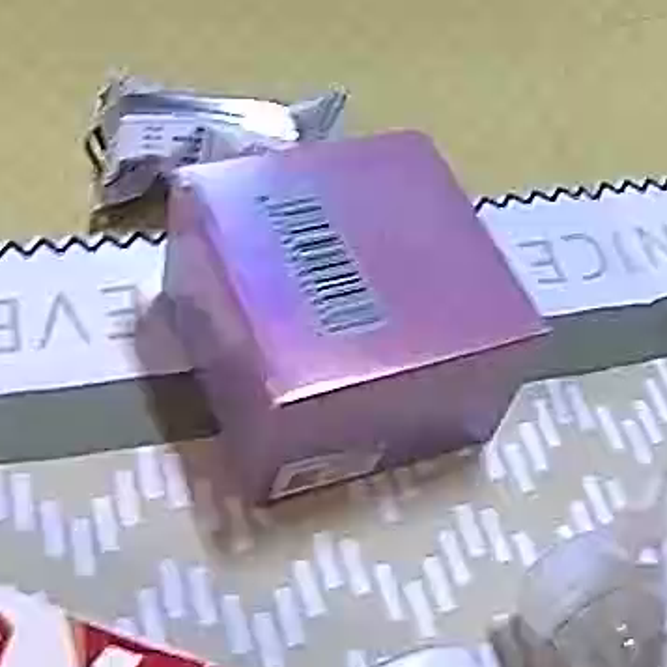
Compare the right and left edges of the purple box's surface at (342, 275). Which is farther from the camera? the right edge
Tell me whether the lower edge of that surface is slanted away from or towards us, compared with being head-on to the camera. towards us
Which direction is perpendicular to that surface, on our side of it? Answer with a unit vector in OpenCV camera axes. x=0.20, y=-0.55, z=-0.81
